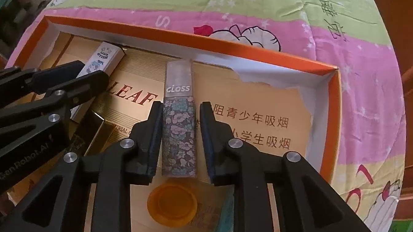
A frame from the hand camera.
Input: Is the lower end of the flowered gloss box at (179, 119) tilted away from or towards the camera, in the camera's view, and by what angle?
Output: 19 degrees towards
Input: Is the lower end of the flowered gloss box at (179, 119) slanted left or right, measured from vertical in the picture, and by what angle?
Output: 0 degrees
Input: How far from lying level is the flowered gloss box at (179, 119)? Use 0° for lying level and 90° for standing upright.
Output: 3 degrees
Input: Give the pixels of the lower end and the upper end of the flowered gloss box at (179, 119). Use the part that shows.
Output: (179, 178) and (178, 60)
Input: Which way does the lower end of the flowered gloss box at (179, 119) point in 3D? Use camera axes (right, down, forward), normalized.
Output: x=0.07, y=0.95, z=-0.31
